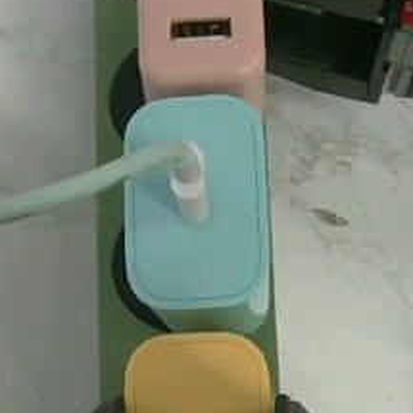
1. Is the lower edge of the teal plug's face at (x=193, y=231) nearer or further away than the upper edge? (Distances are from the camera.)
Nearer.
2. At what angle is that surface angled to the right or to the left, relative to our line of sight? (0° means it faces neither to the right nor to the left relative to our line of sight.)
Left by 6°.
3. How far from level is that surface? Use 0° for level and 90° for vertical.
23°.
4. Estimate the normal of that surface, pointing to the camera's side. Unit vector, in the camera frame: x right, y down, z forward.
(-0.07, -0.40, -0.91)
